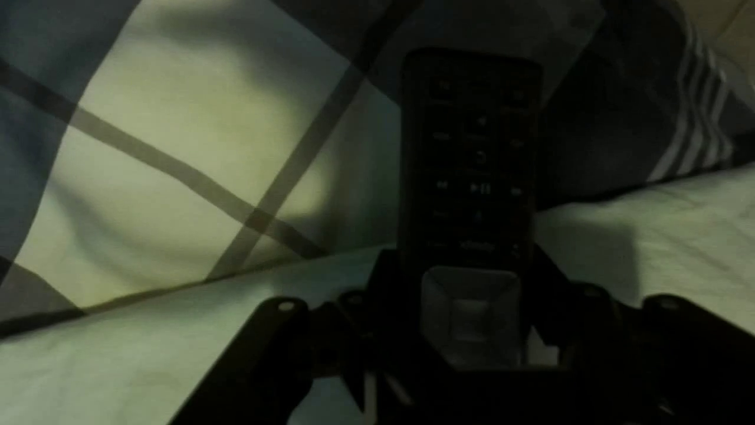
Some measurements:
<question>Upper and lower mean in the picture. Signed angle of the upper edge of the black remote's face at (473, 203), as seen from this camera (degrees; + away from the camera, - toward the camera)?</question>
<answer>5</answer>
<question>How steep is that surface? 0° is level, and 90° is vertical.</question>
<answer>18°</answer>
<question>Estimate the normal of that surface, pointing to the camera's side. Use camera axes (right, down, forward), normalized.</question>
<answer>(0.01, -0.06, -1.00)</answer>
